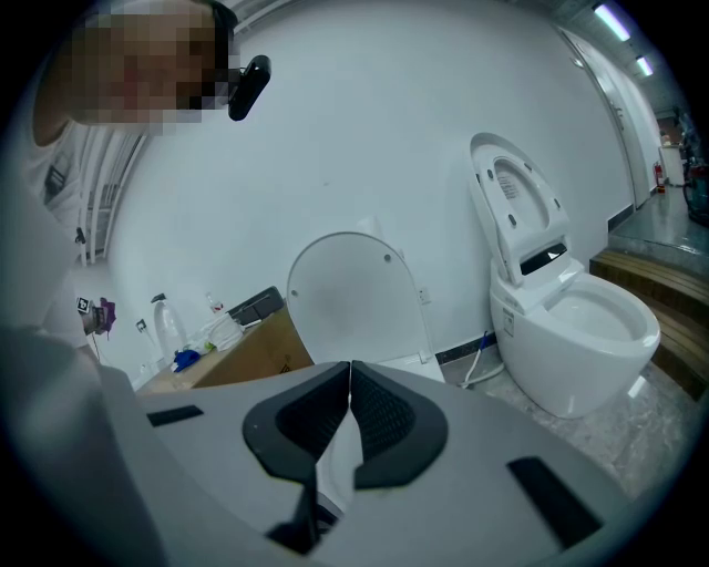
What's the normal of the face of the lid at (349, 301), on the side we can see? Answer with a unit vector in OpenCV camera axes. [-0.18, 0.24, -0.95]
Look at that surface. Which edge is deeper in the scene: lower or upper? the lower edge
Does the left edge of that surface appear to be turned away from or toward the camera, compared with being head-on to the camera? away from the camera
